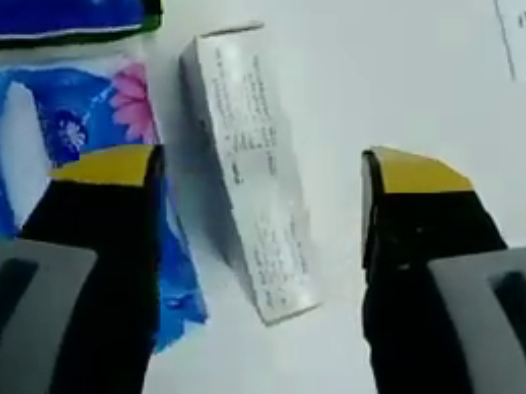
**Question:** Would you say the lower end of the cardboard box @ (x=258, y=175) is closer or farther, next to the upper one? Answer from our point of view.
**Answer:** farther

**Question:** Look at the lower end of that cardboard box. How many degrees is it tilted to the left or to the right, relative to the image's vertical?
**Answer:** to the right by 16 degrees

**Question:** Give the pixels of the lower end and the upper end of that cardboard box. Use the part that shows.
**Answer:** (x=301, y=316) and (x=219, y=31)

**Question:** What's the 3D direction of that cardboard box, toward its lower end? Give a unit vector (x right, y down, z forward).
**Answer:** x=0.25, y=0.92, z=0.30

